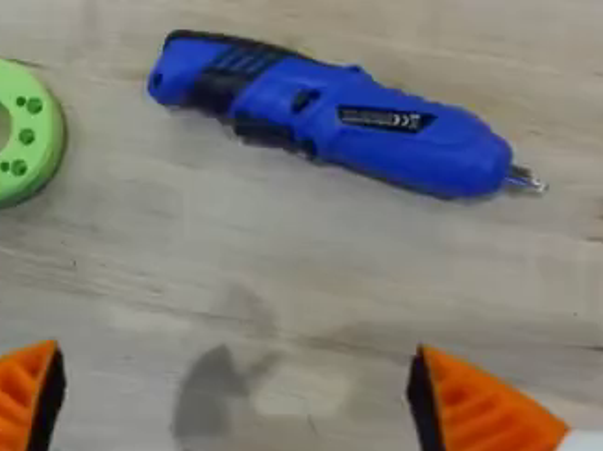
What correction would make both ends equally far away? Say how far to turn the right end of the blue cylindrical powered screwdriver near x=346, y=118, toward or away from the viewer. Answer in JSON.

{"turn": "away", "degrees": 5}

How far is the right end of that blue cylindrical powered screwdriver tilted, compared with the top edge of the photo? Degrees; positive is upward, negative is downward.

-20

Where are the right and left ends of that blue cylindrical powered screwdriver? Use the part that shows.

x=544, y=190 and x=157, y=50

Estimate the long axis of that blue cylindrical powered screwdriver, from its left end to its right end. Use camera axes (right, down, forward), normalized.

(0.92, 0.37, -0.09)

